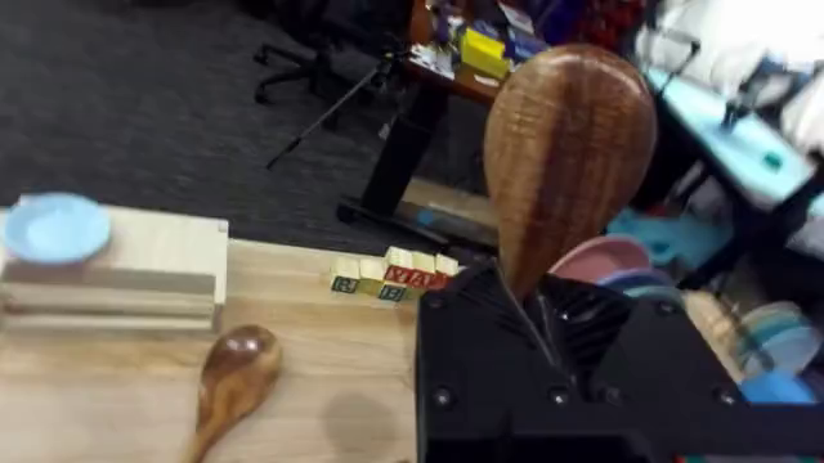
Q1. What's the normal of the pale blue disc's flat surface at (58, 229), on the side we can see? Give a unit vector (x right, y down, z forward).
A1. x=0.40, y=-0.65, z=-0.65

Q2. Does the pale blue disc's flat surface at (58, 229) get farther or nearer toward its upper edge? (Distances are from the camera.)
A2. Farther.

